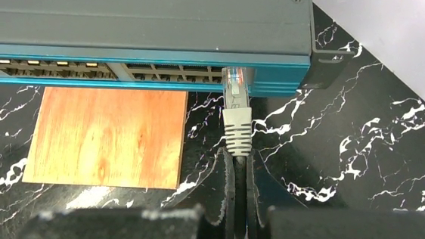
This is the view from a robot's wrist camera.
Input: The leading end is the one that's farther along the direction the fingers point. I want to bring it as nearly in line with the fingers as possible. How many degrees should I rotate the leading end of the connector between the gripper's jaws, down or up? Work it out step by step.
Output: Ends: upper (233, 67); lower (240, 156)
Axis, lower to upper (right, down, forward): [-0.05, -0.96, 0.28]
Fingers: [0.07, -0.77, 0.64]
Result: turn it down by 24 degrees
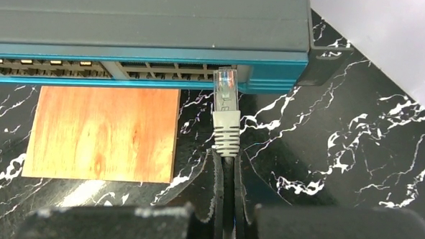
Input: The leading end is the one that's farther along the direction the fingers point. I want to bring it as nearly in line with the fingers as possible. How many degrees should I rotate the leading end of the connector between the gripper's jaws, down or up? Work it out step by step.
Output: Ends: upper (223, 67); lower (229, 157)
Axis, lower to upper (right, down, forward): [-0.06, -0.99, 0.12]
Fingers: [0.04, -0.76, 0.64]
Result: turn it down by 33 degrees
